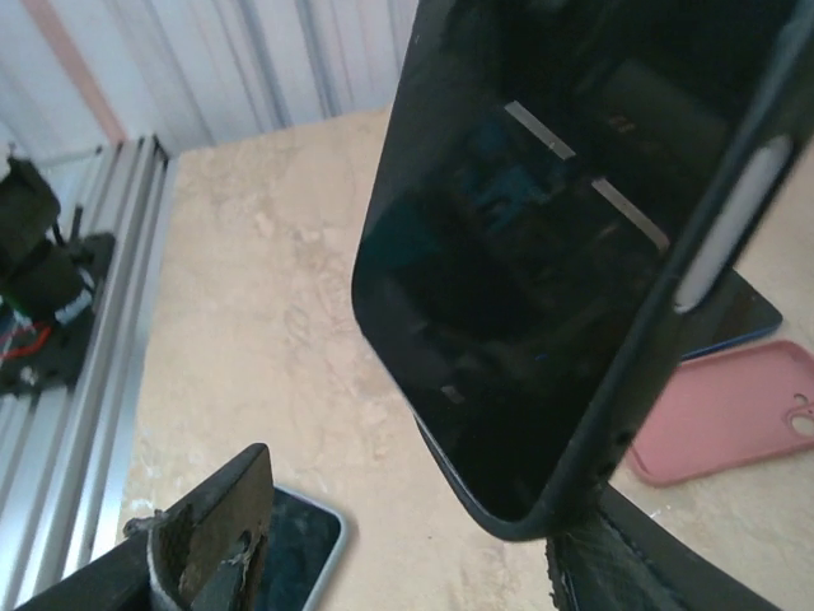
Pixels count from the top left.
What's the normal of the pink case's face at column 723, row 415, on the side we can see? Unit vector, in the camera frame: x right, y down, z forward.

(-0.13, -0.65, -0.75)

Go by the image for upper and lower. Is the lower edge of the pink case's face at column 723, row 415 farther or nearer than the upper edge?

Nearer.

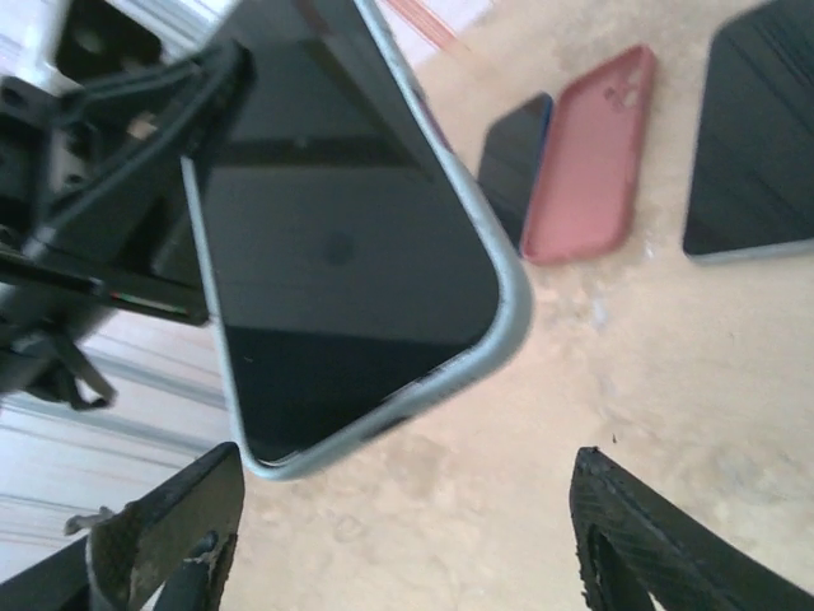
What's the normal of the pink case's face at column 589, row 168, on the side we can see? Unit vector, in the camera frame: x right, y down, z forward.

(-0.78, -0.38, -0.49)

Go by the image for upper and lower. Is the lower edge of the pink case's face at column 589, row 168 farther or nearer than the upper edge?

Nearer.

